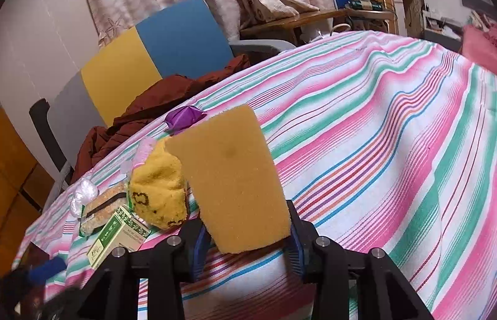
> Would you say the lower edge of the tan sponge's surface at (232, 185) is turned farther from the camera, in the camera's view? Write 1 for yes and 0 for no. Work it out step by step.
Normal (right, down, forward): [0.04, 0.09, -1.00]
Result: 1
